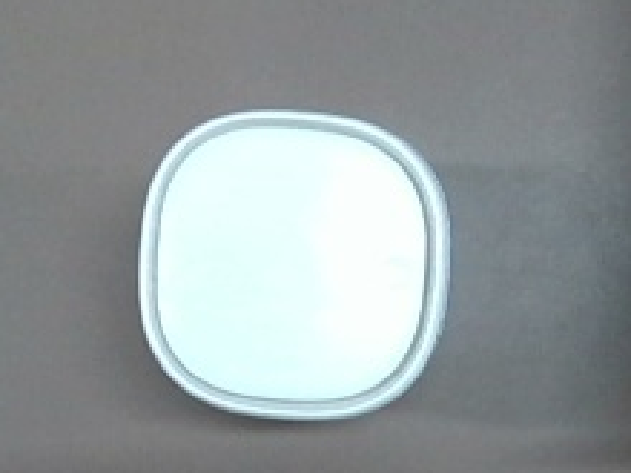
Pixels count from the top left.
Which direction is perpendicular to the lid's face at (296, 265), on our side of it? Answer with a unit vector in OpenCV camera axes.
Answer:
[-0.09, -0.08, -0.99]
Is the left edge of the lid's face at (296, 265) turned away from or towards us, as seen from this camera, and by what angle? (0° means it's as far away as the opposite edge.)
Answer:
away from us by 6°
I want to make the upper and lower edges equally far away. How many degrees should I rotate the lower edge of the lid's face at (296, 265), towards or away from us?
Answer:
turn it away from us by 3°
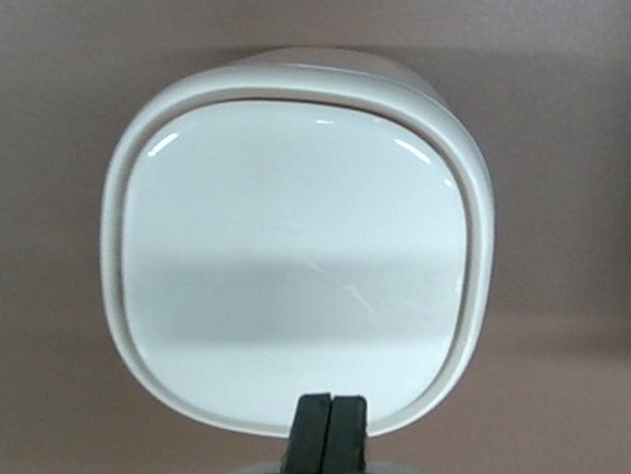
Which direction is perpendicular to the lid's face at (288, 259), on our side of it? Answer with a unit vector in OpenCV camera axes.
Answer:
[-0.10, 0.36, -0.93]
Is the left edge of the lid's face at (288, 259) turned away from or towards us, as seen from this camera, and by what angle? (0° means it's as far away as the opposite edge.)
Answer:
away from us by 8°
